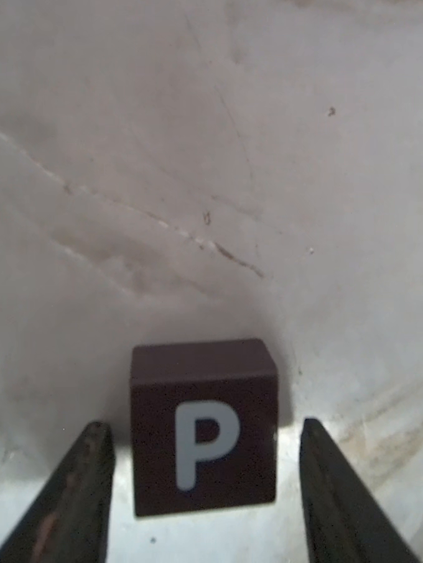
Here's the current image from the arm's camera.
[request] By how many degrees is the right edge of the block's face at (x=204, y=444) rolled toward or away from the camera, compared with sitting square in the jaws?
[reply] 4 deg away
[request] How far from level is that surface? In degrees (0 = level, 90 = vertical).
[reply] 5 deg
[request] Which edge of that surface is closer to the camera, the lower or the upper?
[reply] upper
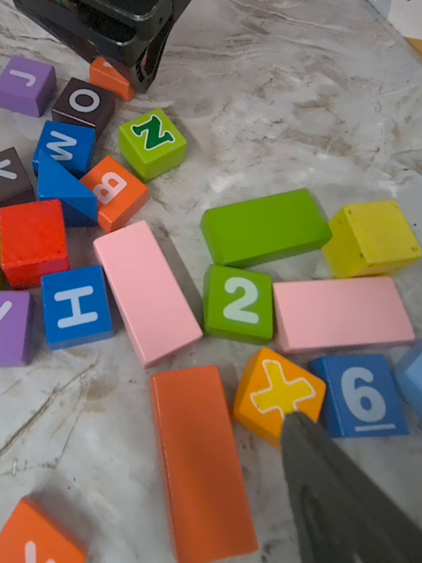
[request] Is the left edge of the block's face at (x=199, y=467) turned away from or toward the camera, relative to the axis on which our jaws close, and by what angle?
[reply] 1 deg away
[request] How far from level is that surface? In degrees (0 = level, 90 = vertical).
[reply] 4 deg
